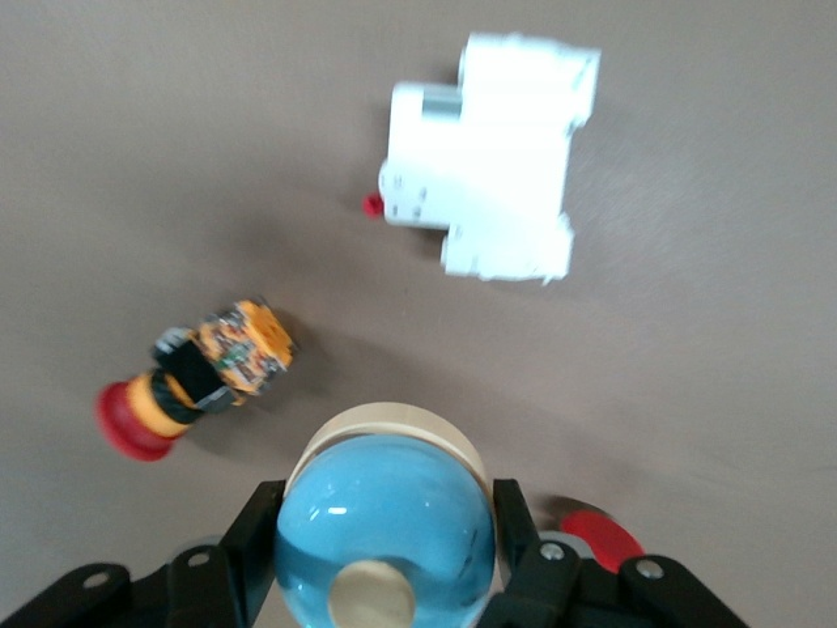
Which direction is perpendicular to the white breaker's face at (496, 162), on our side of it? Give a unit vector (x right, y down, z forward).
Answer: [-0.07, 0.22, -0.97]
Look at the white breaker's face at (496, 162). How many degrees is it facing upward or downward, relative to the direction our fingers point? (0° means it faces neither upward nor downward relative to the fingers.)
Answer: 6° downward.
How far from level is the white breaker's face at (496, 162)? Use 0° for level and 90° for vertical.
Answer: 0°.
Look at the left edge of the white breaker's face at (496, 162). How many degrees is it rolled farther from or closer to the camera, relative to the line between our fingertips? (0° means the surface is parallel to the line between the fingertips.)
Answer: 4° farther from the camera.
